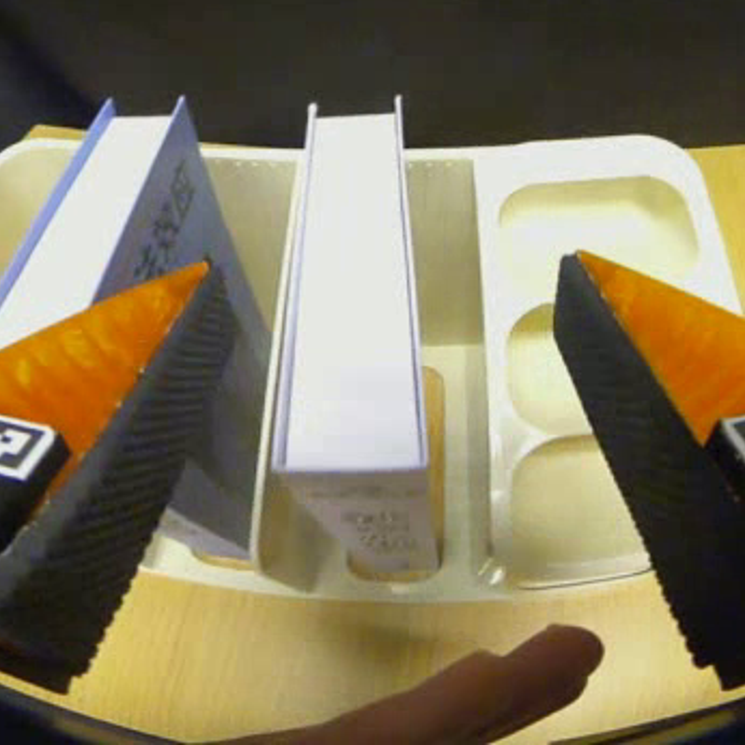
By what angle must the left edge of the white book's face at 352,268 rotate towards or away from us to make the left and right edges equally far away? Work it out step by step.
Normal (right, down, forward): x=-0.10, y=-0.51, z=-0.86
Result: turn it towards us by 9 degrees

